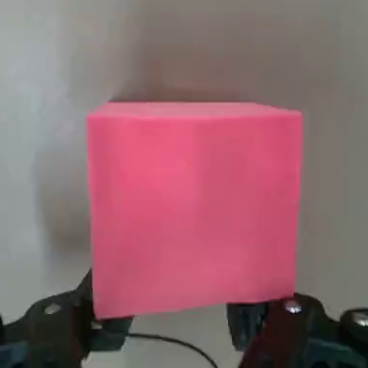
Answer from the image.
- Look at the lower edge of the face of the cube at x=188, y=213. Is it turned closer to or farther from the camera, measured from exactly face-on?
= farther
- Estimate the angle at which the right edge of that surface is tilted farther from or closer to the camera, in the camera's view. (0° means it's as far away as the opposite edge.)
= farther by 4°
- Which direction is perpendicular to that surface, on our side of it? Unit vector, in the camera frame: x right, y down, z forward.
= (0.06, 0.19, -0.98)
